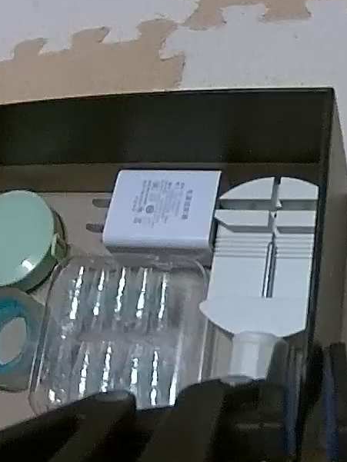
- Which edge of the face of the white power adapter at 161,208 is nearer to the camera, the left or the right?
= the right edge
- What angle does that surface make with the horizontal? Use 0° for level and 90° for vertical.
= 2°
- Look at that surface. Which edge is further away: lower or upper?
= the upper edge
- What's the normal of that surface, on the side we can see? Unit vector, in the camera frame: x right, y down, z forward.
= [-0.33, -0.41, -0.85]
